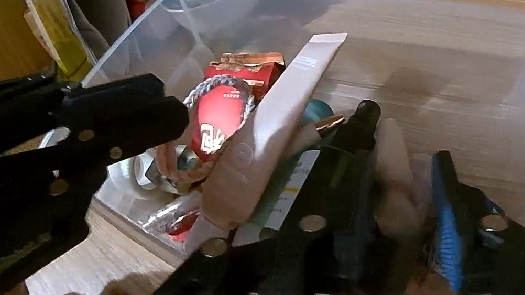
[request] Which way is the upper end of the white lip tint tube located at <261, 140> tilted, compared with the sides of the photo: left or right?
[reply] right
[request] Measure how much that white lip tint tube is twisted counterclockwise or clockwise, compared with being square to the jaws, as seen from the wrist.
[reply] clockwise by 33 deg
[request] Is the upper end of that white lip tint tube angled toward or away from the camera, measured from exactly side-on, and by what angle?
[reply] away by 1 deg
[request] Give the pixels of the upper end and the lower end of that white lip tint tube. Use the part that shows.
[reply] <336, 26> and <197, 258>
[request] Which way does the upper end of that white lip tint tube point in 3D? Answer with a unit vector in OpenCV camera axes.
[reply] (0.53, -0.85, 0.00)
